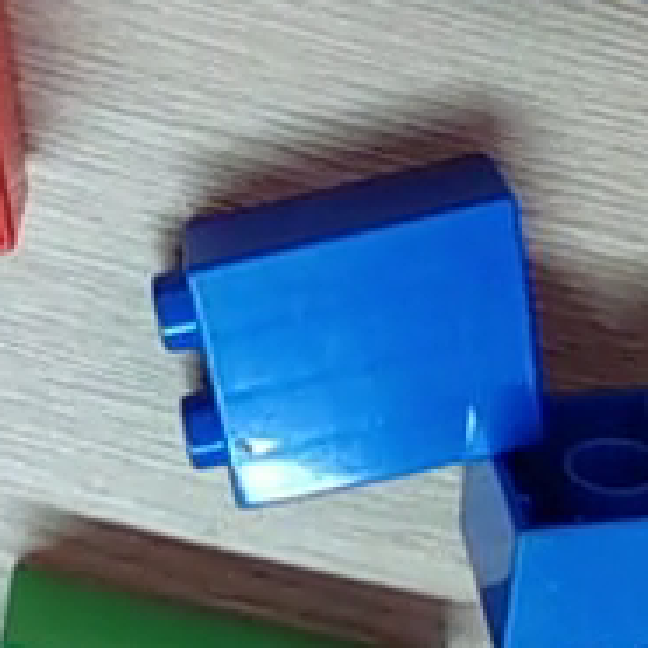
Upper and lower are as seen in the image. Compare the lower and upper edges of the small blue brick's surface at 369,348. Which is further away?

Lower.

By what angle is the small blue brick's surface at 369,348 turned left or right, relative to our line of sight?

8° right.

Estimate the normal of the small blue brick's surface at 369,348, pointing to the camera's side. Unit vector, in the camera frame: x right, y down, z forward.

x=0.09, y=0.40, z=-0.91

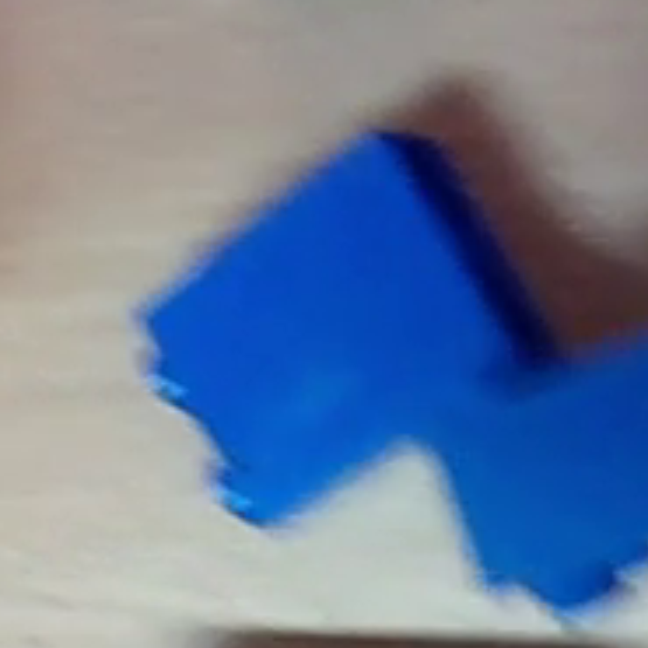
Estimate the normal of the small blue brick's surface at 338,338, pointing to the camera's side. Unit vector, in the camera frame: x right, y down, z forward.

x=-0.45, y=0.05, z=-0.89

